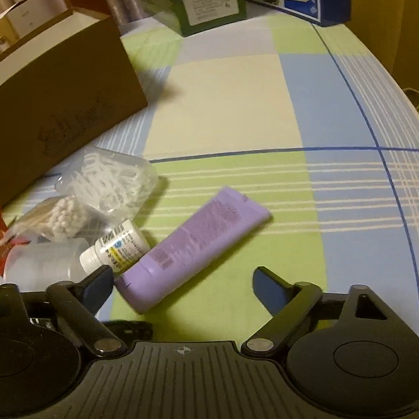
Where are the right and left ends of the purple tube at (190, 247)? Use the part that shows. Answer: (255, 193) and (125, 300)
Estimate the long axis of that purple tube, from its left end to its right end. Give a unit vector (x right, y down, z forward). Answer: x=0.71, y=-0.57, z=0.41
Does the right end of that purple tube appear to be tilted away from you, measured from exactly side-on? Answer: yes
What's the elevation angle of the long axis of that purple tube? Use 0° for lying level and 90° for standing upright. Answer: 11°
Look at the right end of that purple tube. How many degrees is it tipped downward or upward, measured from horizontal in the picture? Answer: upward by 39°
